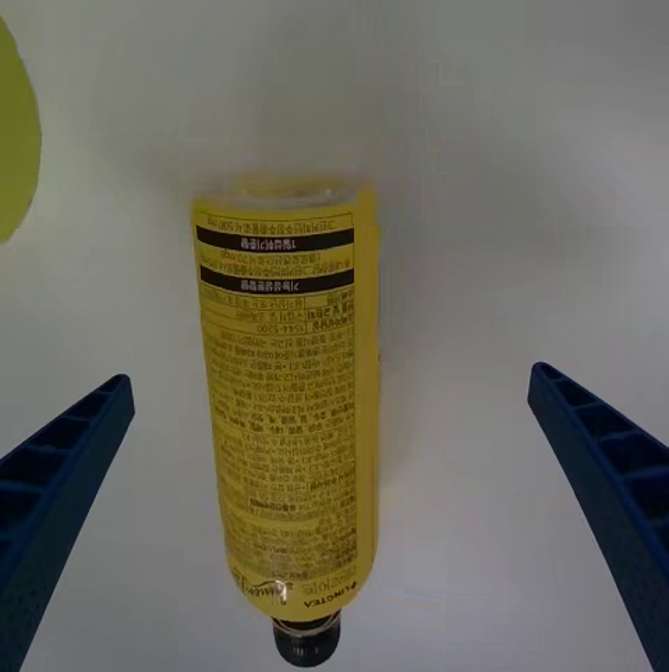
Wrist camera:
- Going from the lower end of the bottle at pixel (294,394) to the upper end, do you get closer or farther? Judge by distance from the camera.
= closer
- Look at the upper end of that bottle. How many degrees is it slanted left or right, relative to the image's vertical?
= 3° left
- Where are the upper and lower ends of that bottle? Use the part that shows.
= (281,176) and (310,666)
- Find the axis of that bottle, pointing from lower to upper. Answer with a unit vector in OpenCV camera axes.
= (-0.03, -0.89, -0.46)
